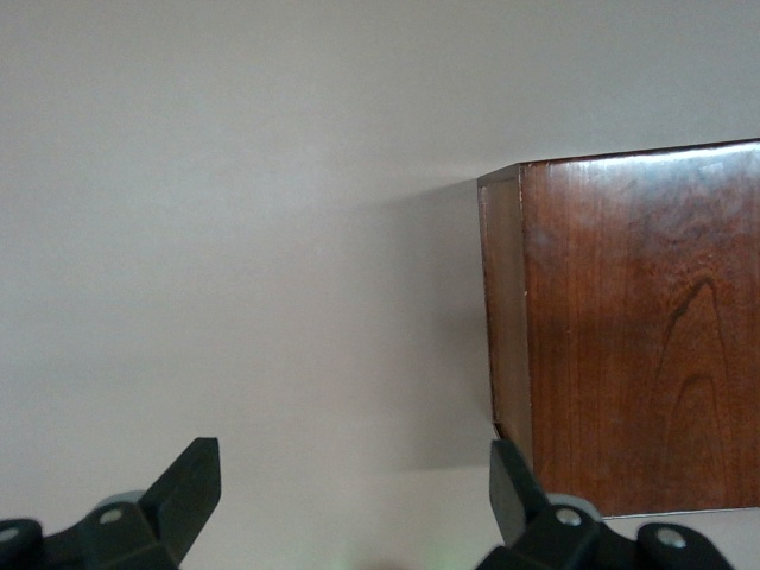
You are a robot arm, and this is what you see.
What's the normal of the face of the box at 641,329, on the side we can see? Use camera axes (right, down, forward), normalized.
(-0.04, 0.16, -0.99)
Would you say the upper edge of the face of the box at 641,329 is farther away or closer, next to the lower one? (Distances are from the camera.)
closer
